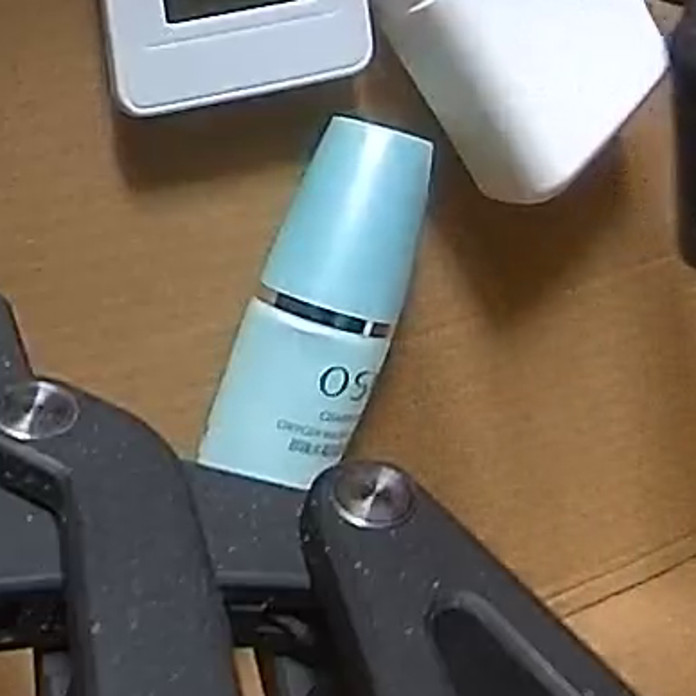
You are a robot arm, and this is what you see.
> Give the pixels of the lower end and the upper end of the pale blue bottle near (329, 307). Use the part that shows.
(262, 483) and (385, 125)
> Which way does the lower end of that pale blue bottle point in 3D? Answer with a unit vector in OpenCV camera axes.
[-0.31, 0.95, 0.06]
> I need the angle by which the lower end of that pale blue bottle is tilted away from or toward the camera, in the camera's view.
away by 2 deg
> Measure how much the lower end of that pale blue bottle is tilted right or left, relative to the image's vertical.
left by 19 deg
